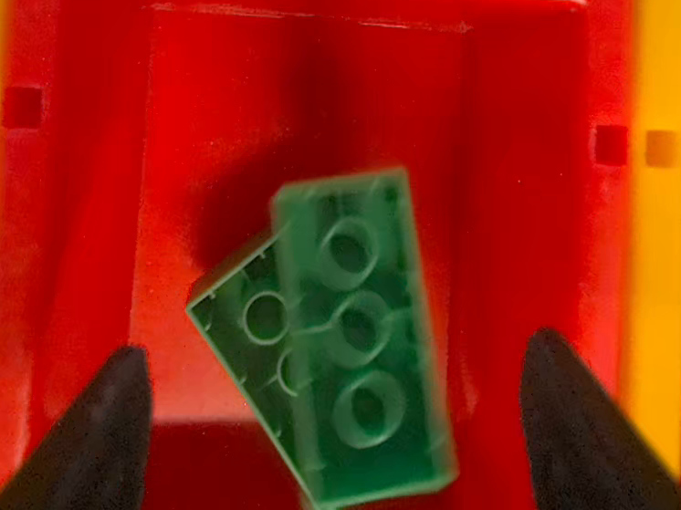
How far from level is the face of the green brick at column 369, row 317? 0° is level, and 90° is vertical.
8°
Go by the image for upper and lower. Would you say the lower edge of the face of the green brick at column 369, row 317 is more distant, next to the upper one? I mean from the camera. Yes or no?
yes
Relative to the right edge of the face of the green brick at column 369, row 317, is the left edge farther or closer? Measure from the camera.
closer
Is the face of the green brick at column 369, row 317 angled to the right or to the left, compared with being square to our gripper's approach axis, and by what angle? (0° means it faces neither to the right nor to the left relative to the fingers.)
5° to the right
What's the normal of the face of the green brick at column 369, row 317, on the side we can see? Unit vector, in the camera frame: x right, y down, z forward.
[0.11, 0.15, -0.98]
